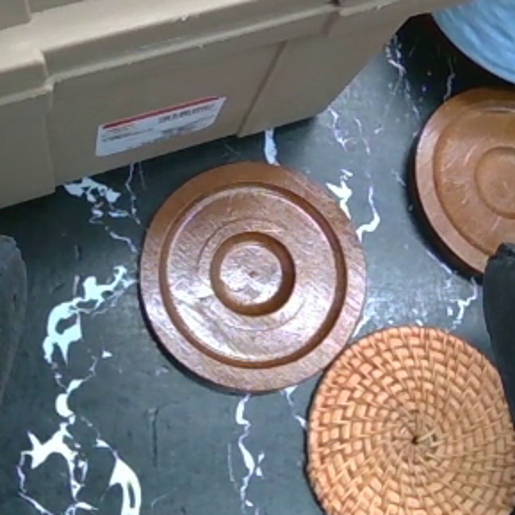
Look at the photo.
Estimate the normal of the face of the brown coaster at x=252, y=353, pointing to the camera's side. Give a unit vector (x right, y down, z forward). x=0.20, y=-0.19, z=-0.96
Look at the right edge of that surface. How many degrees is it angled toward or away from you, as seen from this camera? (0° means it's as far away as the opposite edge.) Away from me by 11 degrees.
